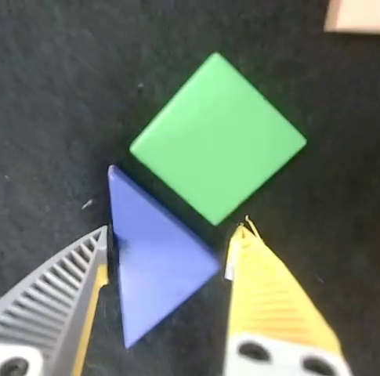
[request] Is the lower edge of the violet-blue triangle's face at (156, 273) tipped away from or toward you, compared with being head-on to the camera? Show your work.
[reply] Normal (right, down, forward): [0.05, 0.35, -0.94]
Result: Away from me.
